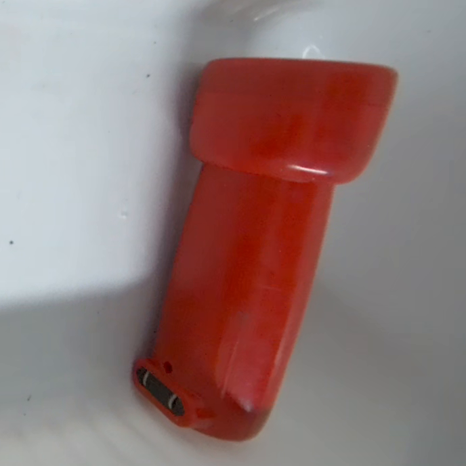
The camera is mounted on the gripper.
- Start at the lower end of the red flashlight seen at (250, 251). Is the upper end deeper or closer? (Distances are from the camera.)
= Closer
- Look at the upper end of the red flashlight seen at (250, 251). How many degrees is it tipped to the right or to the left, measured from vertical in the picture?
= 17° to the right
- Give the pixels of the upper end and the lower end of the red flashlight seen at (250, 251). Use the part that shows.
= (309, 60) and (194, 433)
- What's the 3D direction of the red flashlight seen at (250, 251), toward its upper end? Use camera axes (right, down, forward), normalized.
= (0.26, -0.96, -0.12)
